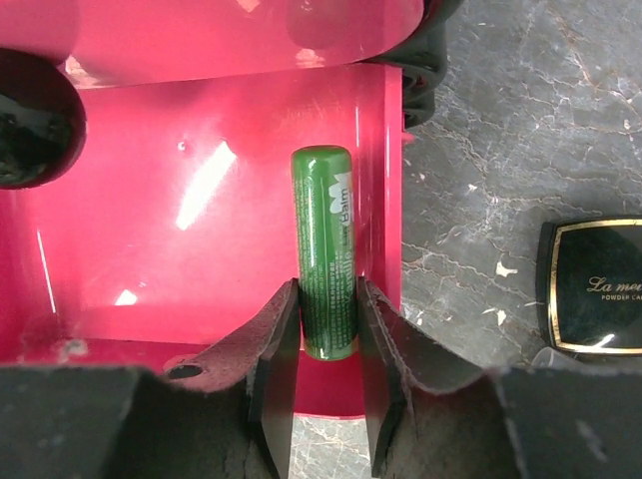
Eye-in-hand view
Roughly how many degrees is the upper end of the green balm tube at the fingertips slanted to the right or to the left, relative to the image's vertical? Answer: 2° to the left.
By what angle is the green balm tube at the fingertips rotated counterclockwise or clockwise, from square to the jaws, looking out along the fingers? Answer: 2° counterclockwise.
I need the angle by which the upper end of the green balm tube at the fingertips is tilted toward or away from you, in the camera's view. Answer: 18° toward me.
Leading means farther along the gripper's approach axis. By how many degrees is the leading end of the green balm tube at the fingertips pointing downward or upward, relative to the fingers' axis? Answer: 55° upward.
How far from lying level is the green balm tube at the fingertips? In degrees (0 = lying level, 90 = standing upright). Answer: 11°.
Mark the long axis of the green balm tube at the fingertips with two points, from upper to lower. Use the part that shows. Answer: <322, 145> and <330, 360>
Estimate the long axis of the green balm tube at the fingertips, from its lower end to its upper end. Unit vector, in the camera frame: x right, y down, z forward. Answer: (-0.04, -0.96, -0.26)
